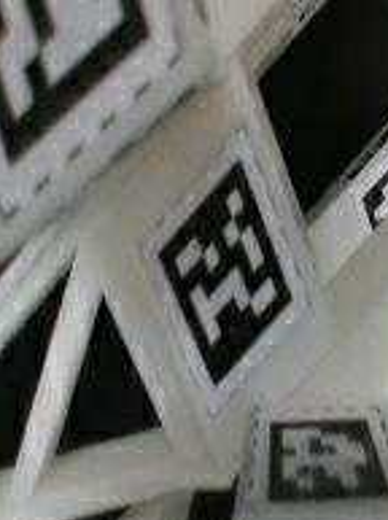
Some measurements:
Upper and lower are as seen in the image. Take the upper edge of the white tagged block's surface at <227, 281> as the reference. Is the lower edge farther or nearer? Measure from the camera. farther
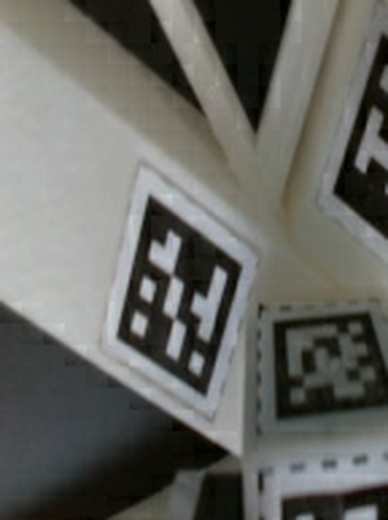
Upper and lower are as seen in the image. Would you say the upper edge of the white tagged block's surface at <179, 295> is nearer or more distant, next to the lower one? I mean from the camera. nearer
